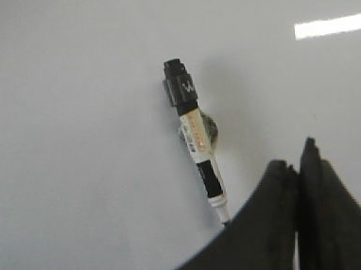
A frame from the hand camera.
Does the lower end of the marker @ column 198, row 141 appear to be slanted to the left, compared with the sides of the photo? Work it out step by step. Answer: Ends: lower column 227, row 224; upper column 170, row 60
Result: No
